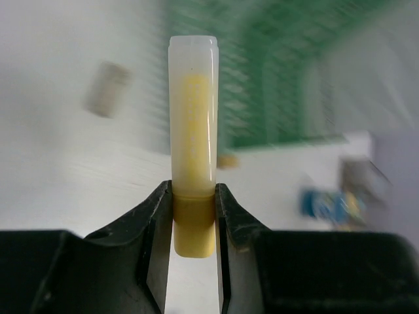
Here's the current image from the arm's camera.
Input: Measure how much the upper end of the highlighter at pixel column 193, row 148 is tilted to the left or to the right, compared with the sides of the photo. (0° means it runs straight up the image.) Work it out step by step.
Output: Ends: upper column 193, row 35; lower column 194, row 257
Result: 0 degrees
